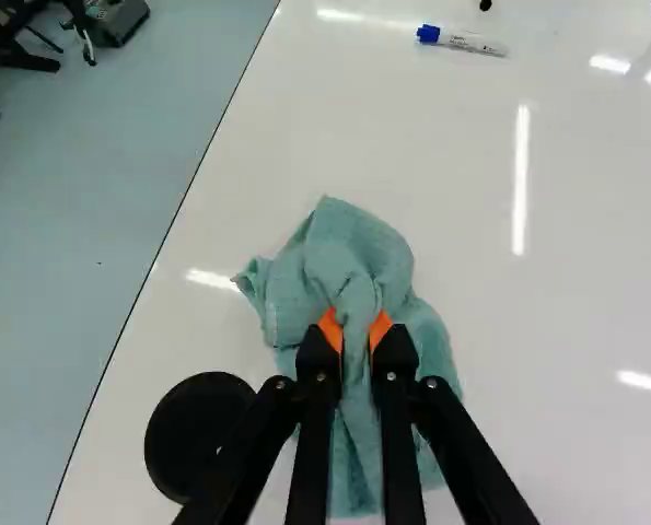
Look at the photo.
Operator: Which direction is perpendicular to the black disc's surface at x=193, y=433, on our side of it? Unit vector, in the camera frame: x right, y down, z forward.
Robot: x=-0.09, y=-0.37, z=-0.92
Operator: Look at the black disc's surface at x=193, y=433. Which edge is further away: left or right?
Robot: The left edge.
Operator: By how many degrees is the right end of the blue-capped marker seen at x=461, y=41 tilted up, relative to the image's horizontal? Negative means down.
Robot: -11
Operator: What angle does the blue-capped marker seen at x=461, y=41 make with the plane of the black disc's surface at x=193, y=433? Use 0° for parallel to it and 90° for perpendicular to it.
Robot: 3 degrees.
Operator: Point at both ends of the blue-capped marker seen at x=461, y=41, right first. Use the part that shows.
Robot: x=509, y=51 and x=416, y=32
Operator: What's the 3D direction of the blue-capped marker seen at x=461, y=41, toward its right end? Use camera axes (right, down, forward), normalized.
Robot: x=0.98, y=0.16, z=-0.10
